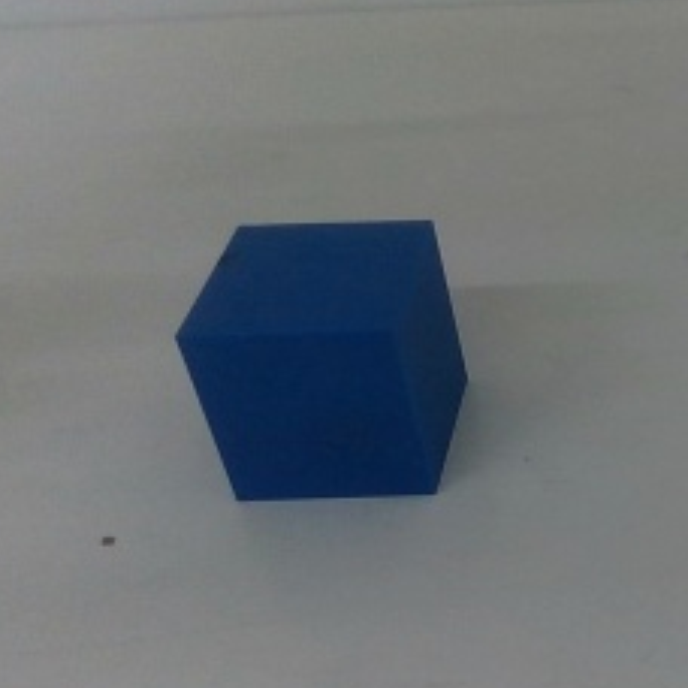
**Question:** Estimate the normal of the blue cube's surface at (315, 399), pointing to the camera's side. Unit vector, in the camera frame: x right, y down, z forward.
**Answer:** x=-0.18, y=0.62, z=-0.77

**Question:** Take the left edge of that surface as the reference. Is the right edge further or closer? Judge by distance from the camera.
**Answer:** closer

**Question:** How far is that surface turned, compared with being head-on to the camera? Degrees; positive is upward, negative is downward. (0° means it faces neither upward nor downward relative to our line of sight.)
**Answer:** -41

